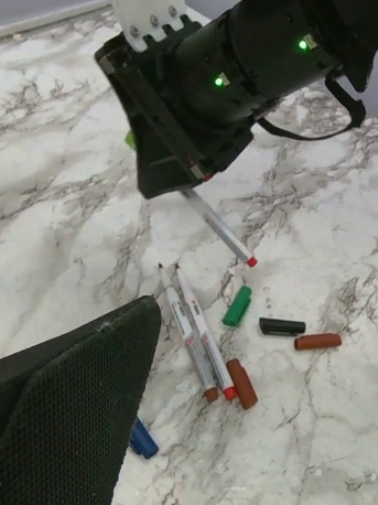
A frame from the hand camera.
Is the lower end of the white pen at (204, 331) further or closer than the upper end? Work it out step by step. Ends: lower (232, 399); upper (177, 265)
Axis, upper to lower (right, down, forward): x=0.32, y=0.75, z=-0.58
Result: closer
